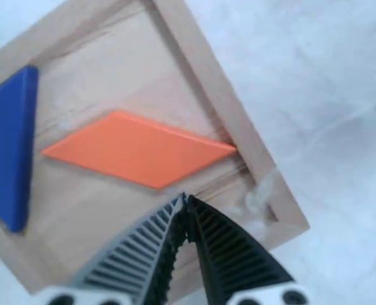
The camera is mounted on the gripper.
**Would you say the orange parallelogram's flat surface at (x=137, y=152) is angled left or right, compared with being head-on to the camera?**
left

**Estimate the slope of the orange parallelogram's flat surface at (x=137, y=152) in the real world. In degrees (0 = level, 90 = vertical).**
5 degrees

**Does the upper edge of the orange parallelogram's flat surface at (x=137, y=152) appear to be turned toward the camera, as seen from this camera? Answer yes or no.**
yes

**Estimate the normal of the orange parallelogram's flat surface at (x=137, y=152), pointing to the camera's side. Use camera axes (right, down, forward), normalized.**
[-0.08, 0.21, -0.97]

